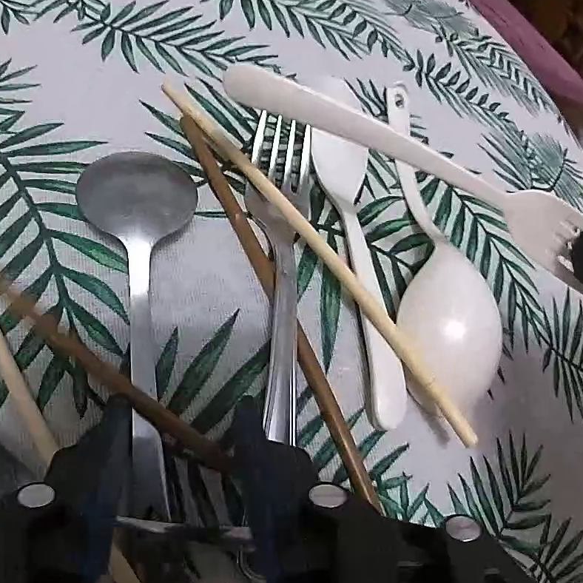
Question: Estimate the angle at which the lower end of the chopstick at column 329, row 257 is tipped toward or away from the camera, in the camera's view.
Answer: 14 degrees toward.

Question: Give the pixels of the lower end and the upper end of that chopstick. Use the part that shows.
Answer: column 474, row 446 and column 162, row 84

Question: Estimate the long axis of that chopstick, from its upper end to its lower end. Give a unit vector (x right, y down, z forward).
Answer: (0.63, 0.76, -0.18)

